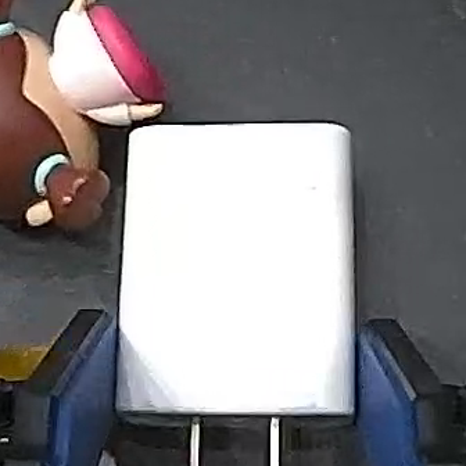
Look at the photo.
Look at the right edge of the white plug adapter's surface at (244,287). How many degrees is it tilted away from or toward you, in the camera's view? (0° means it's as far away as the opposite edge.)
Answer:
toward me by 5°
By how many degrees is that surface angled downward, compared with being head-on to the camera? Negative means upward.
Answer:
-17
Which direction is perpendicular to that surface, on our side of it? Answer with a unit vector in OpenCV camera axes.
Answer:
x=-0.09, y=-0.35, z=-0.93
